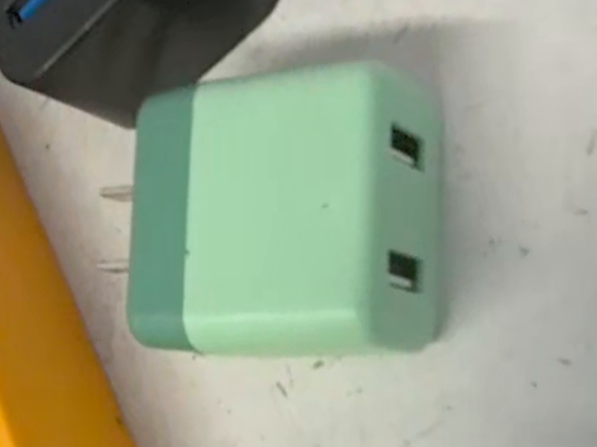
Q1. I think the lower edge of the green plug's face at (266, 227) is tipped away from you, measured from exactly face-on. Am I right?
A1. no

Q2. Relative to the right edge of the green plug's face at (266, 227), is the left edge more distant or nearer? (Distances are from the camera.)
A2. more distant

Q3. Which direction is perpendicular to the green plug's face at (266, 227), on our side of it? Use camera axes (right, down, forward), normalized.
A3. (-0.50, -0.15, -0.85)

